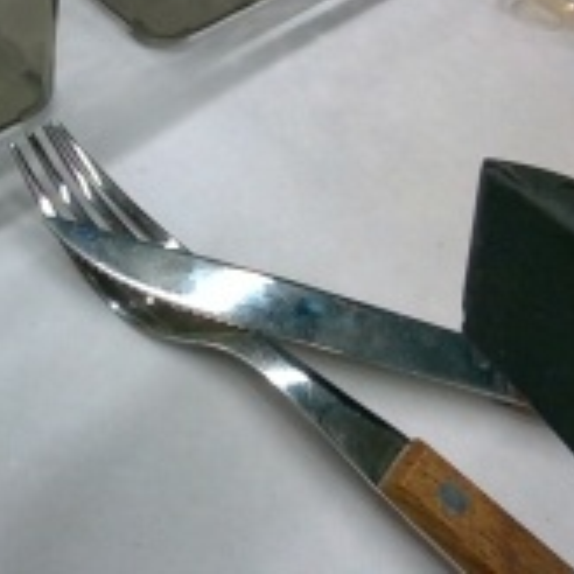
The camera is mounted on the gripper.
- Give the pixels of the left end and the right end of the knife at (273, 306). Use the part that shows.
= (46, 235) and (531, 385)
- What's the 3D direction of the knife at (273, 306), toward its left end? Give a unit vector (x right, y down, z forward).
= [-0.95, -0.28, -0.10]
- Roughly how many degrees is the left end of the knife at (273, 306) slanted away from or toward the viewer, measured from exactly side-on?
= 6° toward.
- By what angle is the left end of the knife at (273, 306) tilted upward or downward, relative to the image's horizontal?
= 17° up.
